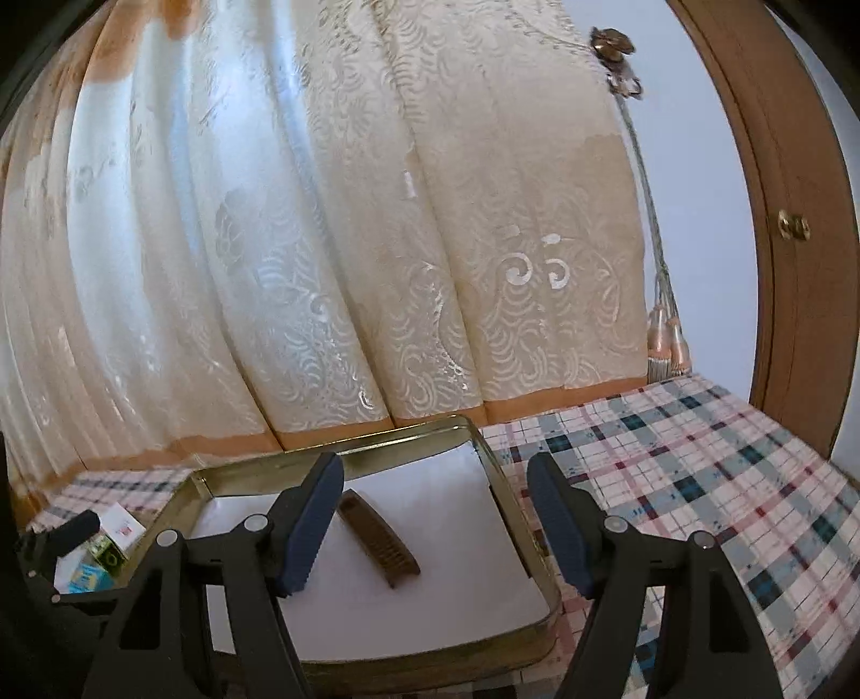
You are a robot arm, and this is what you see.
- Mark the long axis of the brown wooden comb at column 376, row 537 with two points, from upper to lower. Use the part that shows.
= column 343, row 493 and column 411, row 579
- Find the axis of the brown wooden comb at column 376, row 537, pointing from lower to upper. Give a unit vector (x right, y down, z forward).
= x=-0.56, y=-0.15, z=0.81
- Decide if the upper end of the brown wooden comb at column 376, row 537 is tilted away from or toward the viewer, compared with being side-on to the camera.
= away
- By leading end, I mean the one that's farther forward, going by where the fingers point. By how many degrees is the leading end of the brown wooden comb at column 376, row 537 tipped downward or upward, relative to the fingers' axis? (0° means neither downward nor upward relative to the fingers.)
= down by 1 degree
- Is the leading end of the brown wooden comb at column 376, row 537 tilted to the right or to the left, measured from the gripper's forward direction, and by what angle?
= left by 35 degrees
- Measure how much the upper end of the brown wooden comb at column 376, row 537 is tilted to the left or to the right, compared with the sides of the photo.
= left by 38 degrees
